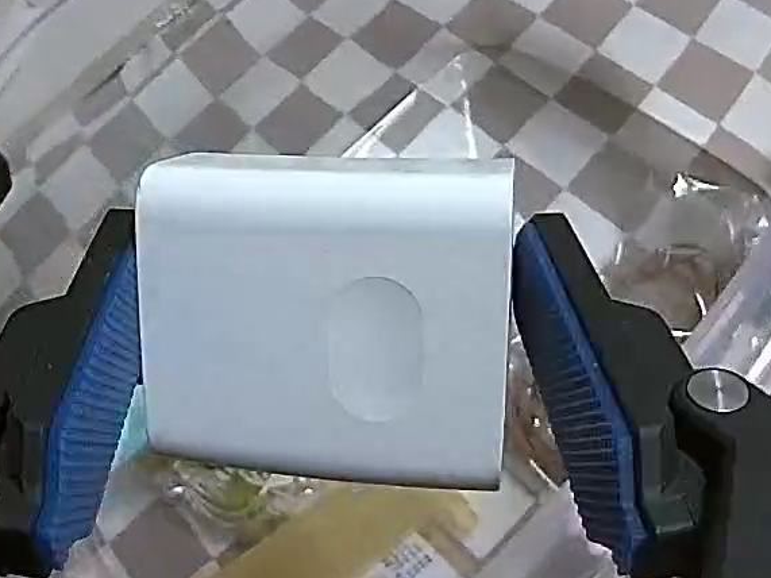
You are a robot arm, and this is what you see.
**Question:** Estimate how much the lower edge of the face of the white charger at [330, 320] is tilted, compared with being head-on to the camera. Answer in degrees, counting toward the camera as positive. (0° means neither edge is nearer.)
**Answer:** -11

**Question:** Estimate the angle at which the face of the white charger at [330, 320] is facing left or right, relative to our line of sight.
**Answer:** 7° left

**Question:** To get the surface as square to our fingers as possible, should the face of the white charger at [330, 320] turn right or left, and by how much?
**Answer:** turn it 7° right

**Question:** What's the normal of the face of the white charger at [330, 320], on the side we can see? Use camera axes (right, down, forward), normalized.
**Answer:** (-0.05, 0.14, -0.99)

